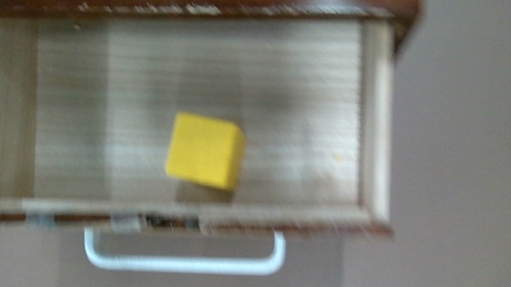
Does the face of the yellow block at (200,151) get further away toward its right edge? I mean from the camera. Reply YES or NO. NO
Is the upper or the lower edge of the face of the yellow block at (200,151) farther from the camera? the upper edge
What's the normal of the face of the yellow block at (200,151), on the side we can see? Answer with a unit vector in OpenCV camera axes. [-0.11, -0.24, -0.97]
